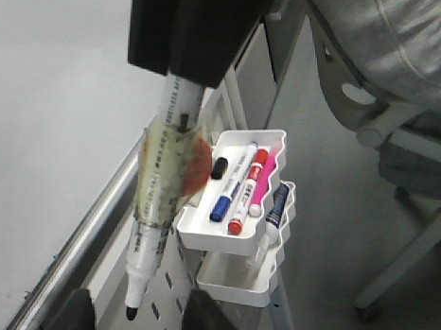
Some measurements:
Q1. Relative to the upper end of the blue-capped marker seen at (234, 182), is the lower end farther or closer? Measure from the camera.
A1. Closer

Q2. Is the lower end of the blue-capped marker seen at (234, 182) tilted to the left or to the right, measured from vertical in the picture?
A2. Left

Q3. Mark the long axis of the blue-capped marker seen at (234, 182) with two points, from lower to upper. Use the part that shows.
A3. (214, 221) and (254, 142)

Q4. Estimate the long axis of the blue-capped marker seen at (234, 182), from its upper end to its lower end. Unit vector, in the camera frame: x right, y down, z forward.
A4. x=-0.32, y=0.59, z=-0.74

